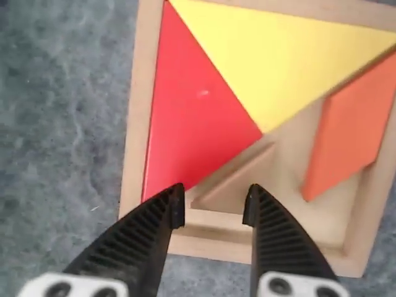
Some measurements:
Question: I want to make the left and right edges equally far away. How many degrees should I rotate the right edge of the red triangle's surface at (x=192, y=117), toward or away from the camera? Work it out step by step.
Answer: Normal (right, down, forward): (-0.02, 0.19, -0.98)
Result: turn it 2 deg away from the camera

